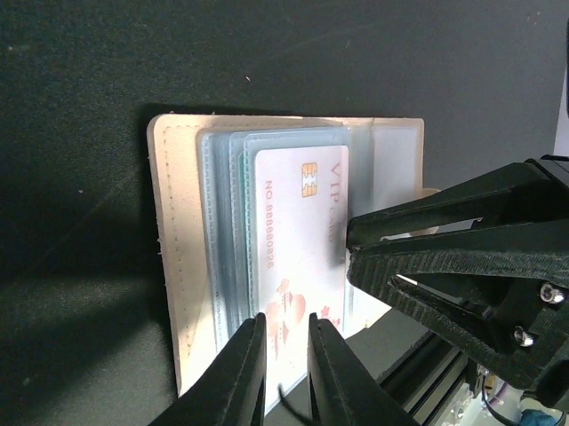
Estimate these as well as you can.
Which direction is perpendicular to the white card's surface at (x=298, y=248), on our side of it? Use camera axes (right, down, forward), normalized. (0.74, 0.15, -0.66)
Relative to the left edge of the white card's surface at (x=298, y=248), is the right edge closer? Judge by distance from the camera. no
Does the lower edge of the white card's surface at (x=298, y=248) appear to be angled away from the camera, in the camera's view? yes
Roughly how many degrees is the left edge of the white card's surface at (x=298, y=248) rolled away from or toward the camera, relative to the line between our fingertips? toward the camera by 49 degrees
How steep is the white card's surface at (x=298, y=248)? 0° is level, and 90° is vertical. 3 degrees
